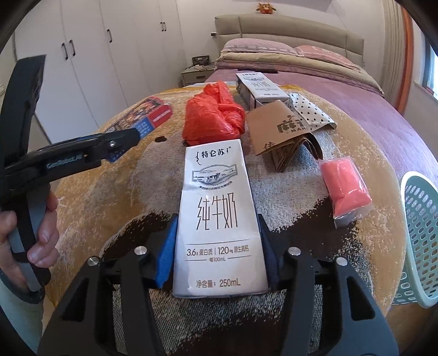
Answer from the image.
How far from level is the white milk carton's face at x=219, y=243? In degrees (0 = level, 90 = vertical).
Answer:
3 degrees.
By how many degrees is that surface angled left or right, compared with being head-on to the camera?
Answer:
9 degrees left.
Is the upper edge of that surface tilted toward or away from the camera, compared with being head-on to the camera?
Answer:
Away from the camera.
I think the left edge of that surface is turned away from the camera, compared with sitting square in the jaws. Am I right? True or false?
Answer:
True.
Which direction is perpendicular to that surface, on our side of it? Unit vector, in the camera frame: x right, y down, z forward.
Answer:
x=-0.14, y=-0.67, z=-0.73
